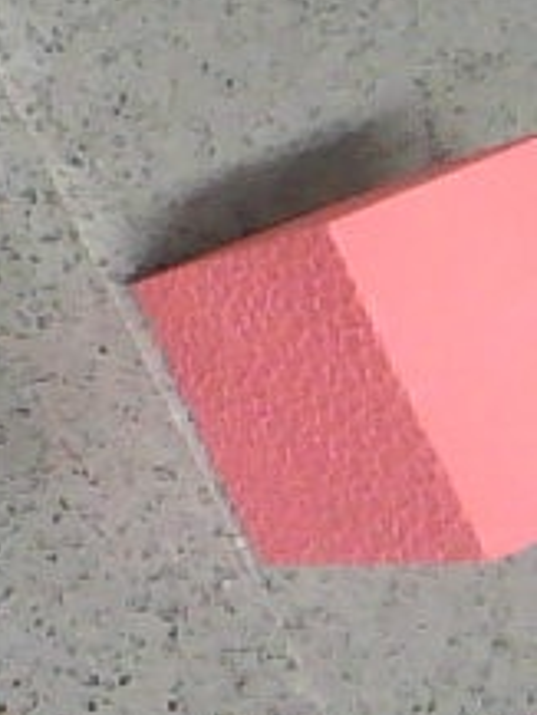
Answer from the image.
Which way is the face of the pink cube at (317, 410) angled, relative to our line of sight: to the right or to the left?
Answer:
left
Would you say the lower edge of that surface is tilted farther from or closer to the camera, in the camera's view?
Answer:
farther
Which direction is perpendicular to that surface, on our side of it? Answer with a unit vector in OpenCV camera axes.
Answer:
x=-0.75, y=0.36, z=-0.56
